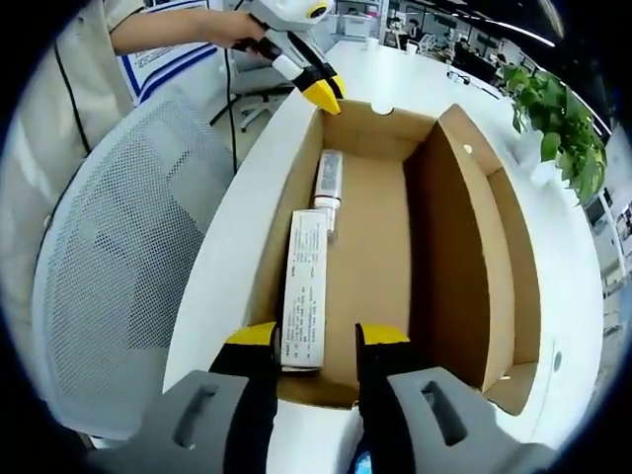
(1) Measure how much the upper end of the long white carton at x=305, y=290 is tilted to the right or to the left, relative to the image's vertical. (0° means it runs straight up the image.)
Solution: 3° to the right
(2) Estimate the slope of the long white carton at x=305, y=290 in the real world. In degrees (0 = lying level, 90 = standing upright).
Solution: 0°
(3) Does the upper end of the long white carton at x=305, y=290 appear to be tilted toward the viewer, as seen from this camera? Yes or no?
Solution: no
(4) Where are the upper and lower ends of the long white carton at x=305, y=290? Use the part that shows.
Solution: x=309, y=210 and x=301, y=370
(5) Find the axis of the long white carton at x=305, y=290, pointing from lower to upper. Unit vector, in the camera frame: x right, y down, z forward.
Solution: x=0.03, y=-0.88, z=0.47
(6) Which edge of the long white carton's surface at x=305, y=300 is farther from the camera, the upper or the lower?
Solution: the upper edge
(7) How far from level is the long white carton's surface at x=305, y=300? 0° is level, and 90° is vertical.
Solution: 1°
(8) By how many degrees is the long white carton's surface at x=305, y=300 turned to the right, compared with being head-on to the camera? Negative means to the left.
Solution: -3
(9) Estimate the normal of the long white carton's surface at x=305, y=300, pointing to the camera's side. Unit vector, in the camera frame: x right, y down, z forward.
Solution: x=0.00, y=-0.47, z=-0.89
